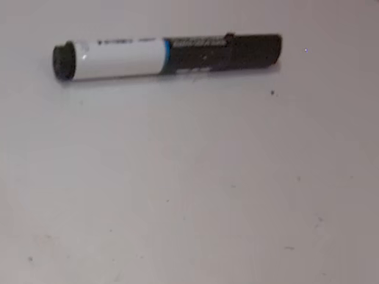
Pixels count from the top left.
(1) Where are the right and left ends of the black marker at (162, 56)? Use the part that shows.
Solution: (280, 50) and (52, 62)
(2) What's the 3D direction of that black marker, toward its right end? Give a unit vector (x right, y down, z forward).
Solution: [0.84, -0.02, 0.55]
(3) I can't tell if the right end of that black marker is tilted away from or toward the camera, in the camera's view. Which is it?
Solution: Away
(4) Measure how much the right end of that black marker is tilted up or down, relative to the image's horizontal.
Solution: 3 deg up
